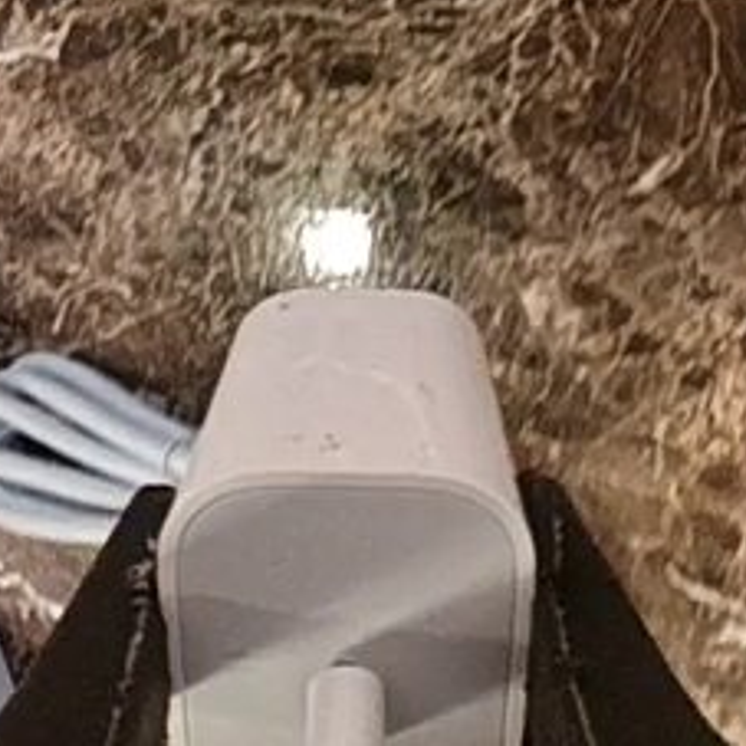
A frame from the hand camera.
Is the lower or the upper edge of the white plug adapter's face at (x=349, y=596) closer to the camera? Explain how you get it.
Normal (right, down, forward): x=0.02, y=0.39, z=-0.92
Result: upper
